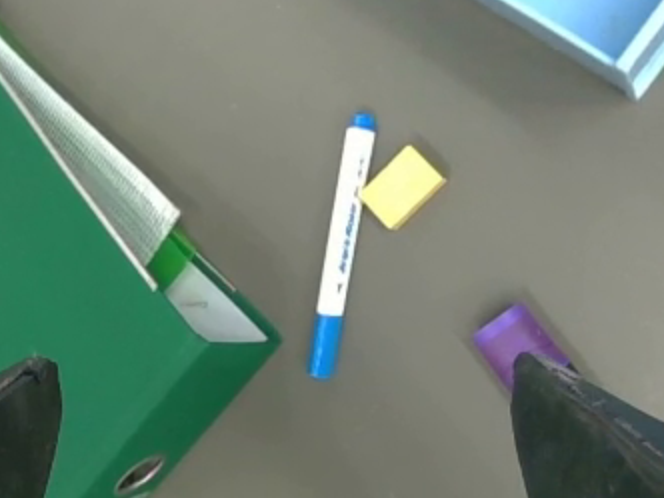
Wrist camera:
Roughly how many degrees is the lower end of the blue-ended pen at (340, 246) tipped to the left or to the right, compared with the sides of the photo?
10° left.
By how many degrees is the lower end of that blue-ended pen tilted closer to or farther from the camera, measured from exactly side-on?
1° farther.
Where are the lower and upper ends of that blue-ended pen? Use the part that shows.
(317, 379) and (364, 112)
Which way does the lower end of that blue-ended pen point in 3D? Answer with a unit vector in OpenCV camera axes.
[-0.17, 0.98, 0.03]
